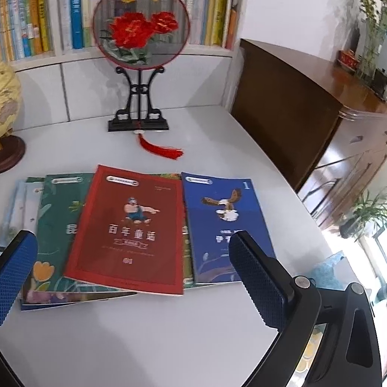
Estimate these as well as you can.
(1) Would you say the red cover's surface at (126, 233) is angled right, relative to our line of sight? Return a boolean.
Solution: True
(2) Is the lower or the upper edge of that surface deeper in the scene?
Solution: Upper.
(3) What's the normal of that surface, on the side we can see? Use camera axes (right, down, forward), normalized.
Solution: x=0.33, y=-0.63, z=-0.70
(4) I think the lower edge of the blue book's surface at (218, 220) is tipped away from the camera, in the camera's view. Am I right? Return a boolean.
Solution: False
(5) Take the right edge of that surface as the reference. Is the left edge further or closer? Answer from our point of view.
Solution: Closer.
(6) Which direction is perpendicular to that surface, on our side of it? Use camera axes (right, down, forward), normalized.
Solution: x=0.31, y=-0.63, z=-0.72
